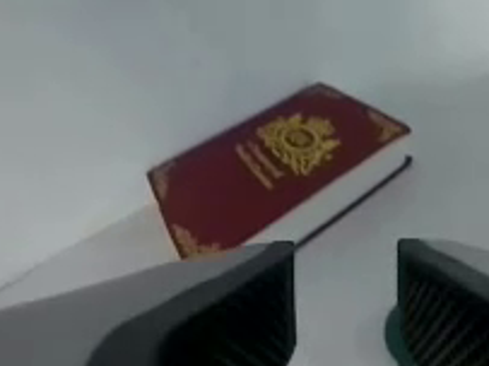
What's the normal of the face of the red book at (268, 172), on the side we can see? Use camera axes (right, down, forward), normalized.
(-0.33, -0.69, -0.65)
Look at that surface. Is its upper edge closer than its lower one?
Nope.
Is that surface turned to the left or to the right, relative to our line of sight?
Left.
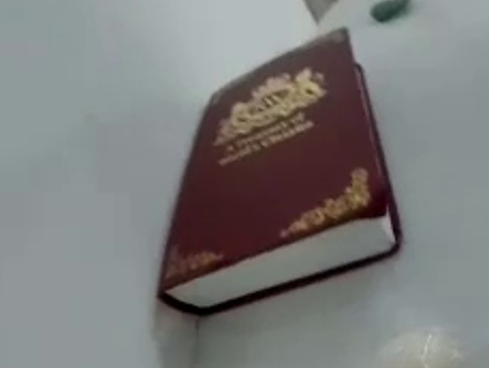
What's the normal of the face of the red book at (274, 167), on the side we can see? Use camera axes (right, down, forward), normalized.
(-0.59, -0.60, -0.54)
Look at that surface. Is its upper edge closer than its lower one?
Nope.
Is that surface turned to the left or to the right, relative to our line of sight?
Left.
